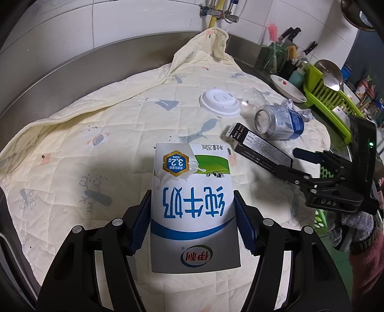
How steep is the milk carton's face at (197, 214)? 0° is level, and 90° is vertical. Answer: 7 degrees
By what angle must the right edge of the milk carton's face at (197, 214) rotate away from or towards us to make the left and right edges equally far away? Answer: Turn it towards us by 6 degrees
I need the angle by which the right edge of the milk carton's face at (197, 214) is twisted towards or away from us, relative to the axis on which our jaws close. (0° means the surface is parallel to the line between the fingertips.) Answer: Away by 4 degrees
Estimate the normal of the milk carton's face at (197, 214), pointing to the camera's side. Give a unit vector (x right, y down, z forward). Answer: x=0.07, y=-0.50, z=-0.86
